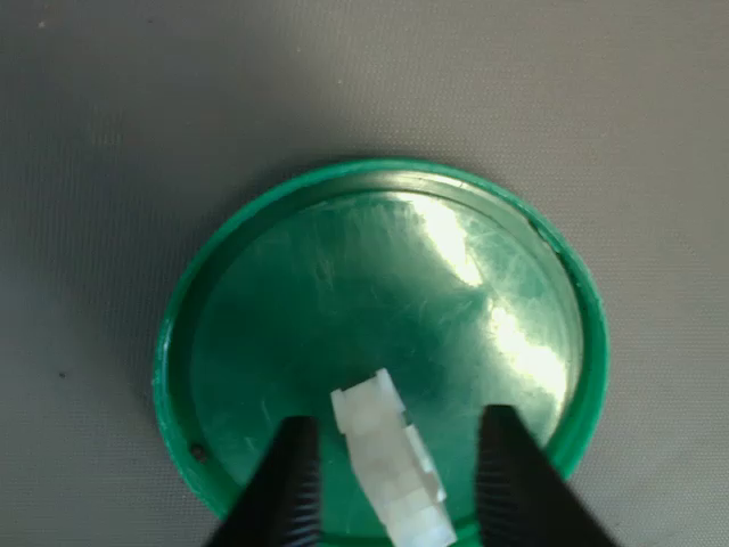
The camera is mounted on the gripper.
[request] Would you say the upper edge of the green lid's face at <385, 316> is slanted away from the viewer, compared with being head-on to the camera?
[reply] no
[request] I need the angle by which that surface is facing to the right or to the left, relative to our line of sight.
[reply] 6° to the right
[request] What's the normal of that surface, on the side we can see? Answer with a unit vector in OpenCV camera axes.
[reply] (0.08, 0.33, -0.94)
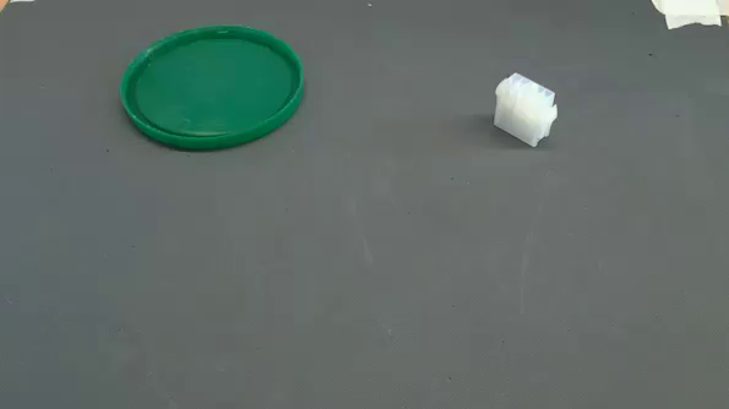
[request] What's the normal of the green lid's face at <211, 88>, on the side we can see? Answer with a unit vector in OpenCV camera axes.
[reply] (-0.03, -0.67, -0.74)
